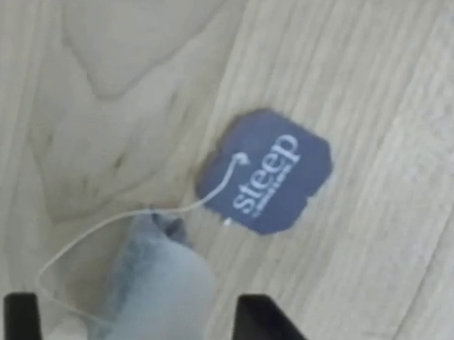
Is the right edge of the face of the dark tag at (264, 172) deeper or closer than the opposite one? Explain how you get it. Normal (right, down, forward): (0.22, 0.30, -0.93)
Result: Deeper.
